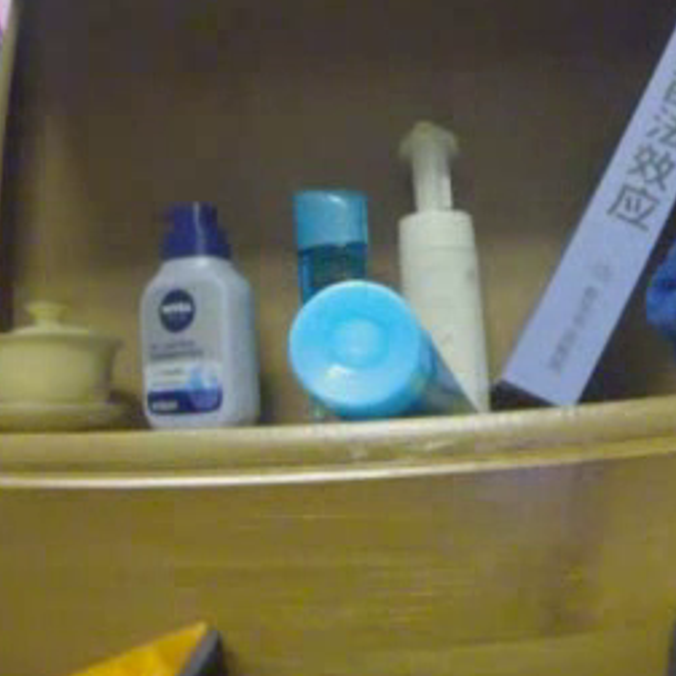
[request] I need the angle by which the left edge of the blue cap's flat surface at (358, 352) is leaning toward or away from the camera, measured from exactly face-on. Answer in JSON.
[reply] {"direction": "away", "degrees": 4}
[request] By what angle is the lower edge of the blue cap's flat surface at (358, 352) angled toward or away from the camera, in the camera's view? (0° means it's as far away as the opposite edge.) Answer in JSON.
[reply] {"direction": "toward", "degrees": 6}
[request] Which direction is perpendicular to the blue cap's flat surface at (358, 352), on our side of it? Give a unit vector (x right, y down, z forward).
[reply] (-0.09, -0.13, -0.99)
